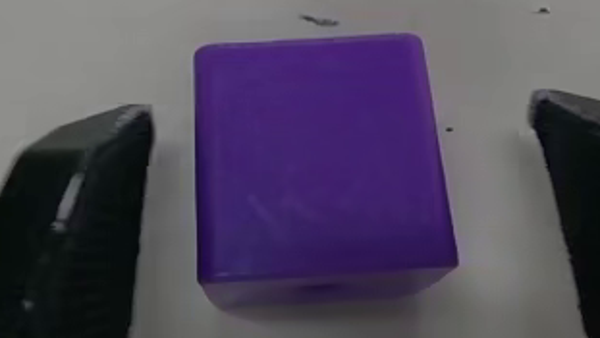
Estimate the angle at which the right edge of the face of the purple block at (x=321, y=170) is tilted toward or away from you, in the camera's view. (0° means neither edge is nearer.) away by 2°
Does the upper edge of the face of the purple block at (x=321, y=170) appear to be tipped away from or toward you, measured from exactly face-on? away
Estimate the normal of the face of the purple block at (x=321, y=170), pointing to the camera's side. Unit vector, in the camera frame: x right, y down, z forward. (0.01, -0.28, -0.96)
